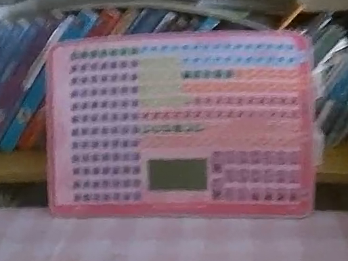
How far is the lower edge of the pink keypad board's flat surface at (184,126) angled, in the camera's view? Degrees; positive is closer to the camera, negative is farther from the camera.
5
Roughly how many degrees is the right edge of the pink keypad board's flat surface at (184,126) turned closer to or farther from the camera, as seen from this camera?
6 degrees closer.
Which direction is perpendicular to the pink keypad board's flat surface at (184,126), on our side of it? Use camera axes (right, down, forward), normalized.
[-0.12, -0.07, -0.99]
